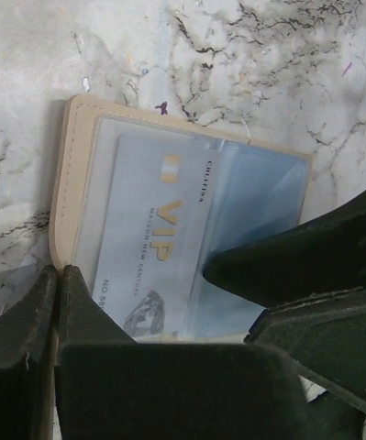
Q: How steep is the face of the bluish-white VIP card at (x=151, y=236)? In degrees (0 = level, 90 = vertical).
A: 1°
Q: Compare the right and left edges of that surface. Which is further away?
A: the right edge
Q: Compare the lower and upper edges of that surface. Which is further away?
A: the lower edge
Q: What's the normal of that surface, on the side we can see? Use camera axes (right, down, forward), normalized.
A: x=0.70, y=0.18, z=-0.69
